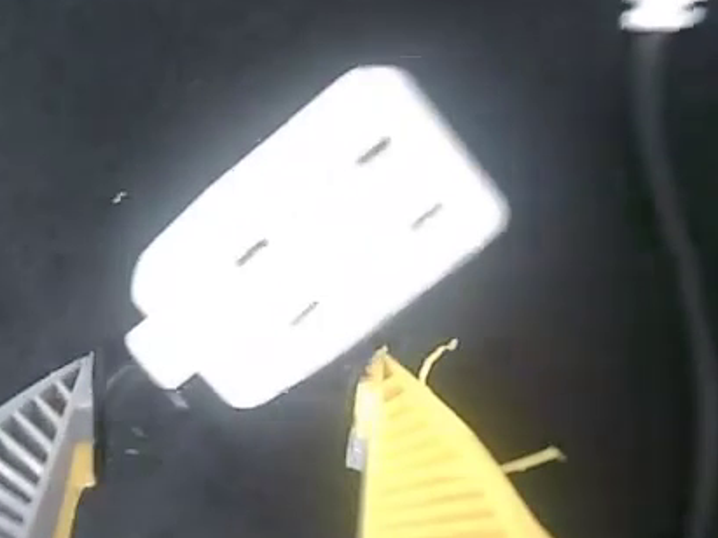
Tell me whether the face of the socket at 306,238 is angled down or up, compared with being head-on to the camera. Down
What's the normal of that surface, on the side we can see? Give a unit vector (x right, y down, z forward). [0.16, 0.20, -0.97]
